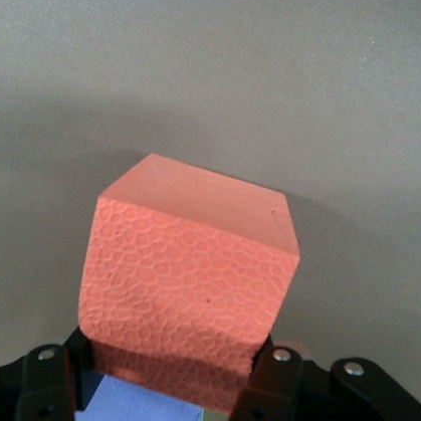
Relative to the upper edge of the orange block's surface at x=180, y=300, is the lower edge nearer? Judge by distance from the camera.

No

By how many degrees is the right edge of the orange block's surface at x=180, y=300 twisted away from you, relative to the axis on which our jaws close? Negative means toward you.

-6

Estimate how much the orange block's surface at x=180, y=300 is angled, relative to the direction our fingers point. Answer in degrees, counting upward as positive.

-10

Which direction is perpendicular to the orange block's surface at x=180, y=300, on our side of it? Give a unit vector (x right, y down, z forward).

x=-0.09, y=0.32, z=-0.94

